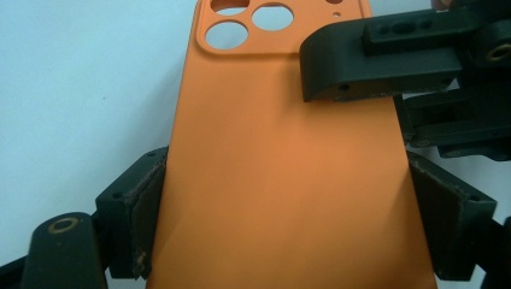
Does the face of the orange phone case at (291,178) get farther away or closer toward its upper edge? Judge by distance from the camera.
Farther away.
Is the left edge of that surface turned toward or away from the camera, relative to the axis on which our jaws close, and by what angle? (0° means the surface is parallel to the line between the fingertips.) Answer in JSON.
{"direction": "away", "degrees": 3}
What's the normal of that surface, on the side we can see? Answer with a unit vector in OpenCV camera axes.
(-0.06, -0.32, -0.94)
